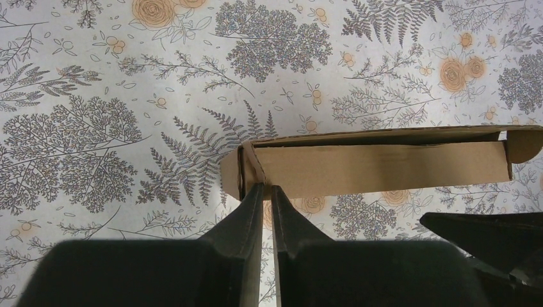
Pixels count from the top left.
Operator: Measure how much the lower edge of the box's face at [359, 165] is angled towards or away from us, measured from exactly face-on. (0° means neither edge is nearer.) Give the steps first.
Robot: Normal (right, down, forward): x=0.25, y=0.01, z=-0.97
Result: 3 deg away
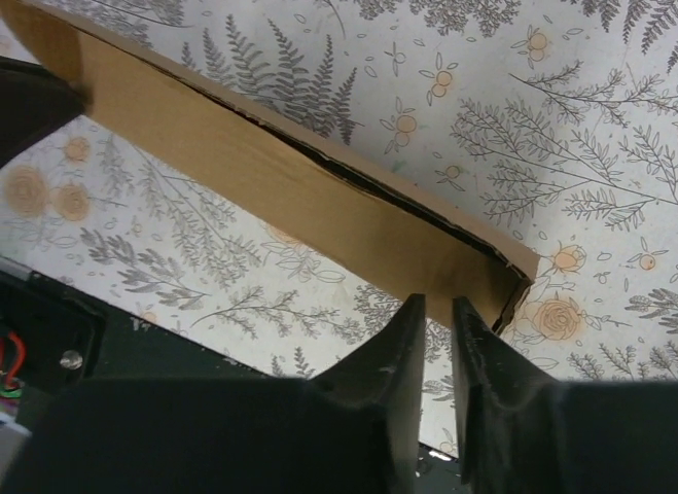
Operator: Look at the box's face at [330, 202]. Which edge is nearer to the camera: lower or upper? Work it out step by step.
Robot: Normal (right, down, forward): x=-0.44, y=0.25, z=-0.86
Result: Upper
